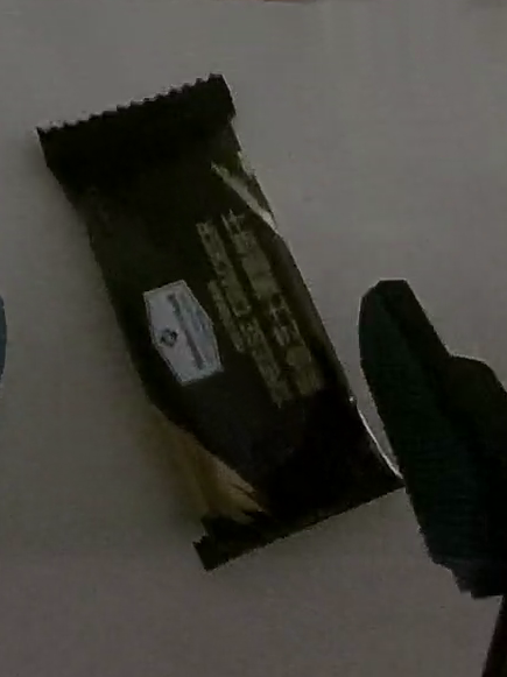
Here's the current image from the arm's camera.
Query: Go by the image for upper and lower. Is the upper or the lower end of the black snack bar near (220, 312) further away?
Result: Upper
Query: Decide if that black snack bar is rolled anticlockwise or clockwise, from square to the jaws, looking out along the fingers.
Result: Anticlockwise
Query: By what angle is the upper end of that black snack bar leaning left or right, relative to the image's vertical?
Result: Left by 23°
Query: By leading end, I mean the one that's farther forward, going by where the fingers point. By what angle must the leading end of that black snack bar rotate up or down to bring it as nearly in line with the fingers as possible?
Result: Turn it down by 46°
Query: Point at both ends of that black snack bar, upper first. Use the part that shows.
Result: (130, 94) and (312, 528)
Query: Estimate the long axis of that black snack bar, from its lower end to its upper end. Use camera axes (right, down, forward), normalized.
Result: [-0.39, -0.91, 0.13]
